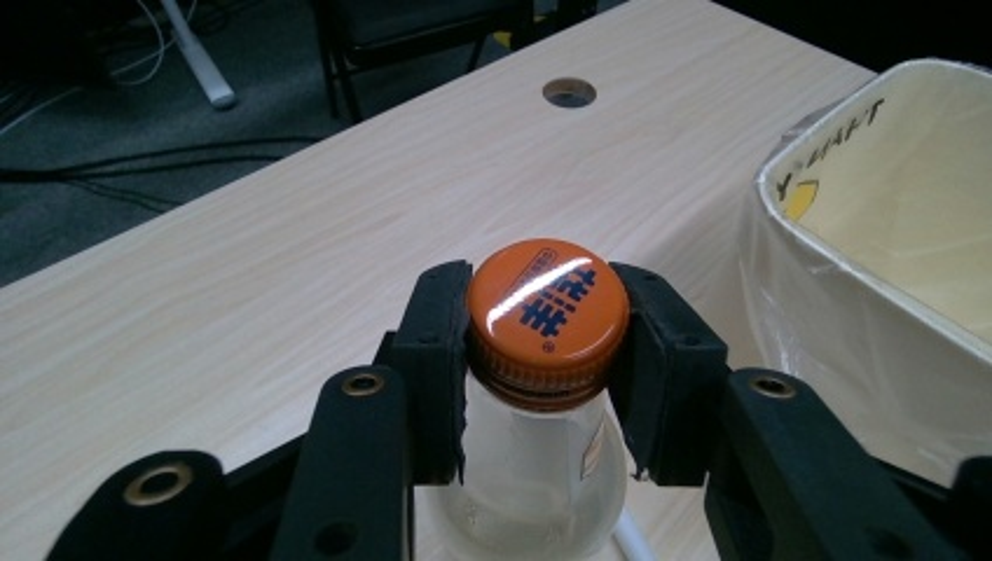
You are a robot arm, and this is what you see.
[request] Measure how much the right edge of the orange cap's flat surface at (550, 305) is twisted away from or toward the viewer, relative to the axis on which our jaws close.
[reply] Toward by 1 deg.
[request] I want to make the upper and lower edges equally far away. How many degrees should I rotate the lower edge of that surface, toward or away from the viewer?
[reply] Turn it away from the viewer by 39 deg.
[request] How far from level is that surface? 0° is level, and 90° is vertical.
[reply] 5 deg.
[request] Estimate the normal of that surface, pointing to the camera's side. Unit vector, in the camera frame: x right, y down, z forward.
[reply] [-0.02, -0.66, -0.75]
